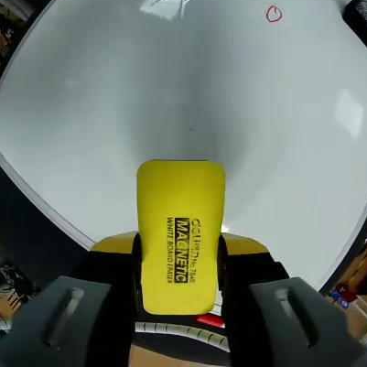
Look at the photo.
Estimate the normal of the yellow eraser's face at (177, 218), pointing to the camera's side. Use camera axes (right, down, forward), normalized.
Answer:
[0.03, 0.01, -1.00]
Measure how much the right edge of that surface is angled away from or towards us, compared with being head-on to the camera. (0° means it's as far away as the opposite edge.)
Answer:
0°
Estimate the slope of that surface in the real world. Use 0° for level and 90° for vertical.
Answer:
10°
